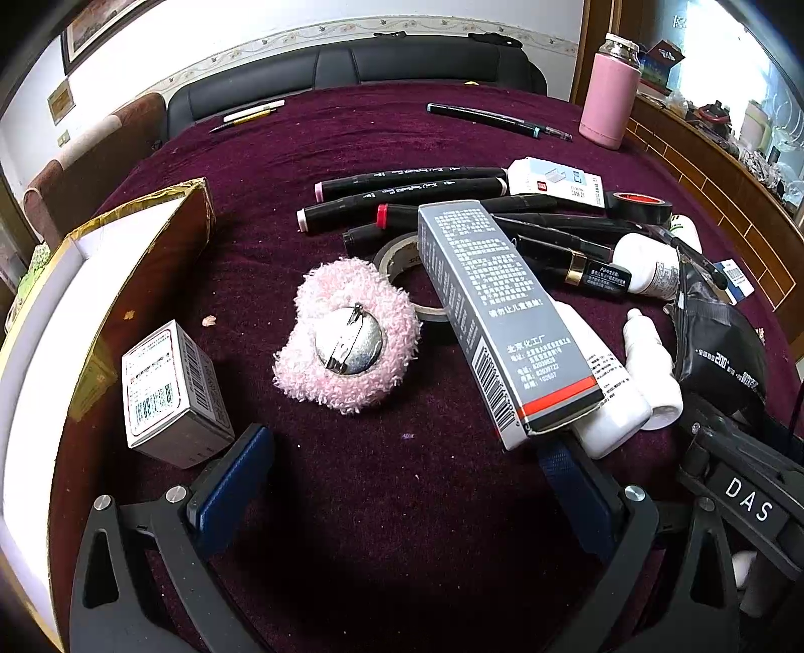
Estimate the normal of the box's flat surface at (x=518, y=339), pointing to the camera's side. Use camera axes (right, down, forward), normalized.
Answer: x=-0.08, y=-0.52, z=-0.85
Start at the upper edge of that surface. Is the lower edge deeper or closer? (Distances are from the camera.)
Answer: closer
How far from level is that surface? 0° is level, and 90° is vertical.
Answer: 4 degrees
